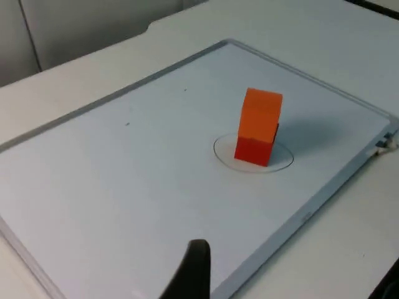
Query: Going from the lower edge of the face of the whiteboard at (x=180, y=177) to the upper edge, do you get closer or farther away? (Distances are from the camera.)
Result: Farther away.
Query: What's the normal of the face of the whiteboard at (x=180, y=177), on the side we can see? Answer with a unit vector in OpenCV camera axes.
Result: (0.03, -0.73, -0.68)
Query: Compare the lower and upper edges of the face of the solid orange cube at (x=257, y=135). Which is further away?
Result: The lower edge.
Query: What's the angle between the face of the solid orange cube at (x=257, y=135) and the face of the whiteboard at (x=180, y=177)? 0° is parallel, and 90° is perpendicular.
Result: 90 degrees.
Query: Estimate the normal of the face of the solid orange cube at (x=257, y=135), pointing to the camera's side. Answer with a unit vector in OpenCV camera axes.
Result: (-0.31, 0.64, -0.71)
